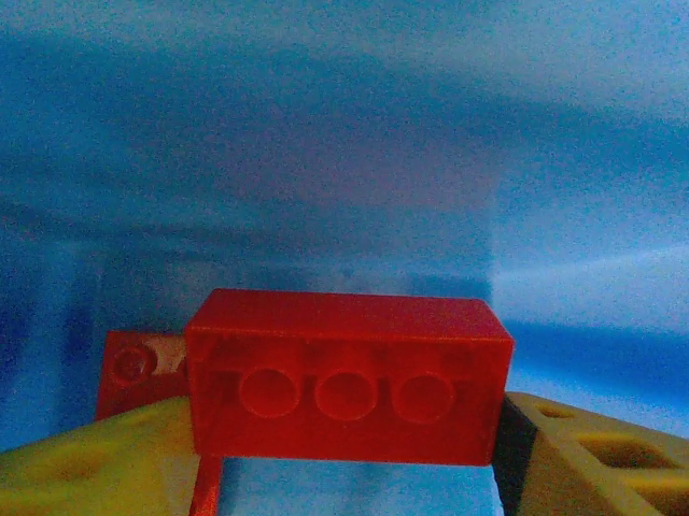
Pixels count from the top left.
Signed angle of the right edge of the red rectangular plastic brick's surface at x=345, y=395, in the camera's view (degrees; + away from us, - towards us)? 1
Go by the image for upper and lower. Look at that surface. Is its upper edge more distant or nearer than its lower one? Nearer.
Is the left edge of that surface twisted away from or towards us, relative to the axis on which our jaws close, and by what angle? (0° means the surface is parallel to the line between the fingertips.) 1° towards us.
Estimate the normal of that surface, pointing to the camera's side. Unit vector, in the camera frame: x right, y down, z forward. [0.02, 0.18, -0.98]
